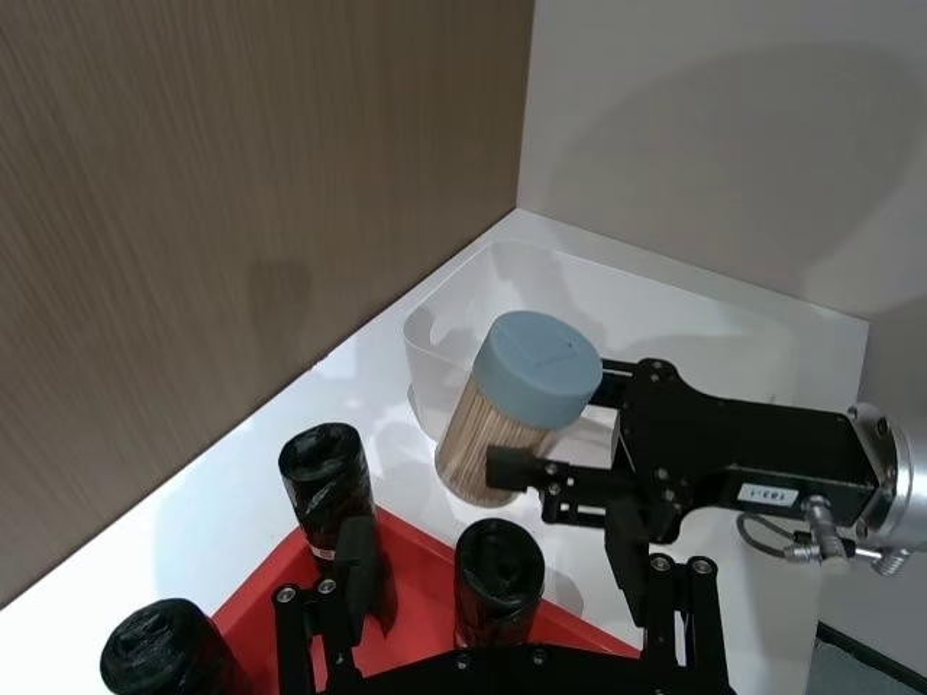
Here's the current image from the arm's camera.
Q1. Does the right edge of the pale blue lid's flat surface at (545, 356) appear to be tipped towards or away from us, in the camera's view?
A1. Away

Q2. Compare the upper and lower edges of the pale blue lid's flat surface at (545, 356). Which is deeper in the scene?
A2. Upper

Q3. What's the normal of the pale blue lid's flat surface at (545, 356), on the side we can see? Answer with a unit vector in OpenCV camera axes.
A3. x=0.27, y=-0.69, z=-0.67

